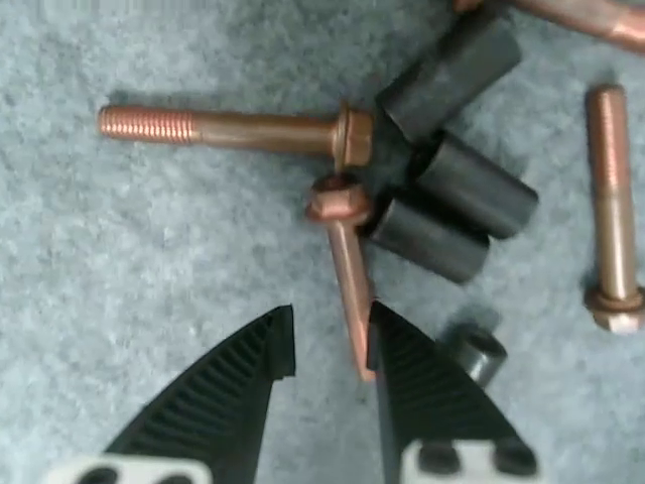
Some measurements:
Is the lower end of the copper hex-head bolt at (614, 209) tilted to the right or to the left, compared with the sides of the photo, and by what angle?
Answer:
4 degrees right.
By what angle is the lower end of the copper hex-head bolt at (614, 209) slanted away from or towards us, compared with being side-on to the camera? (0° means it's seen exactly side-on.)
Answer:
22 degrees away.
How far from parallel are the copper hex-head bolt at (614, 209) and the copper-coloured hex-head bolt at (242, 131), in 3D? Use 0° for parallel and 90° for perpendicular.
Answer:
71 degrees.
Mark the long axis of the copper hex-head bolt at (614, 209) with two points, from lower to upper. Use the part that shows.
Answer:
(621, 332) and (606, 84)
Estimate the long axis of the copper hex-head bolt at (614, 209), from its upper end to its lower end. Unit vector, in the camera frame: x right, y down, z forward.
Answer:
[0.26, 0.91, 0.32]
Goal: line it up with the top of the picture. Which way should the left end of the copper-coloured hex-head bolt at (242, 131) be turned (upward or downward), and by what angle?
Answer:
Turn it 4 degrees down.
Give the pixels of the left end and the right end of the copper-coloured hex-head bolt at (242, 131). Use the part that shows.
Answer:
(98, 119) and (372, 140)
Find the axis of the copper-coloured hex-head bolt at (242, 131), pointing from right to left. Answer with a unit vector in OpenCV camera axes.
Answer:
[-0.99, -0.09, 0.06]
